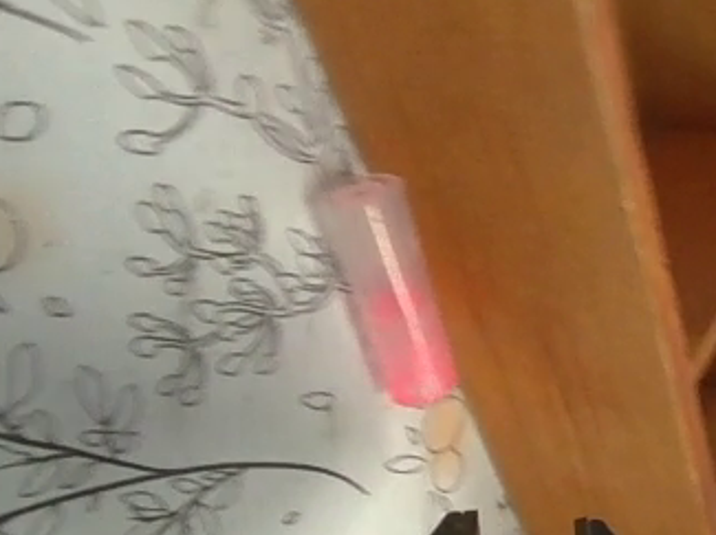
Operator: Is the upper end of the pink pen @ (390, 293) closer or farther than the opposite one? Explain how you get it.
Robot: Ends: upper (353, 176); lower (426, 405)
Axis, lower to upper (right, down, forward): x=-0.28, y=-0.88, z=-0.38
Result: closer
